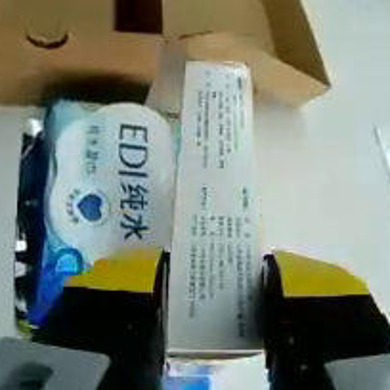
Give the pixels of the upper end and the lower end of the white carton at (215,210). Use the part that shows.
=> (220,63) and (210,356)
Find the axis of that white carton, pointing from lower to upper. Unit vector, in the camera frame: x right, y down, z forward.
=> (0.06, -0.87, 0.50)
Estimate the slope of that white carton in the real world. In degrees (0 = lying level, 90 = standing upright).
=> 9°
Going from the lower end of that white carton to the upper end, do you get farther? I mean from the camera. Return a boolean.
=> true
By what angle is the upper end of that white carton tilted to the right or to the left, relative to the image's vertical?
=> right by 2°
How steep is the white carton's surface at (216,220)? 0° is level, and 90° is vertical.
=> 14°
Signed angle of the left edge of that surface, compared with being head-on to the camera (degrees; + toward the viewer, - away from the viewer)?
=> 8
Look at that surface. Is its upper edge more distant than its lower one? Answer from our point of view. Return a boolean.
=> true
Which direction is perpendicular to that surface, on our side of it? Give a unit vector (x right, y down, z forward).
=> (0.08, -0.49, -0.87)
